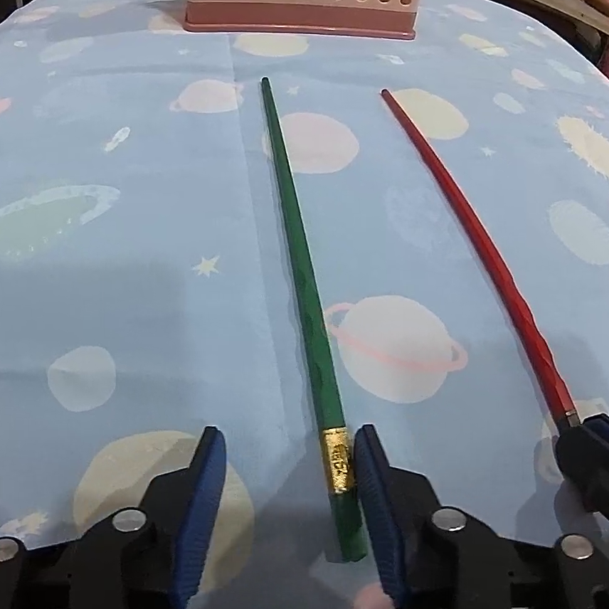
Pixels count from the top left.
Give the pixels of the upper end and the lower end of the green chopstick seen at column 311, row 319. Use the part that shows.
column 263, row 78 and column 354, row 561
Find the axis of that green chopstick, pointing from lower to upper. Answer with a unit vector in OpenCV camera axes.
[-0.15, -0.84, 0.52]
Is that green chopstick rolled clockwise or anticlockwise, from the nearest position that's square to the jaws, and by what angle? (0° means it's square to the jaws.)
11 deg anticlockwise
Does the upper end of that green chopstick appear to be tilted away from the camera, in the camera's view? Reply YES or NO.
YES
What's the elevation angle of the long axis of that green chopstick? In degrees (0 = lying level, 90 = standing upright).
0 deg
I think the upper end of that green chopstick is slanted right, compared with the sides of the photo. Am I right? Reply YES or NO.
NO
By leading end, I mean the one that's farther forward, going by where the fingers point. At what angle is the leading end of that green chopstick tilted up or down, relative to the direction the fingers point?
45 deg up
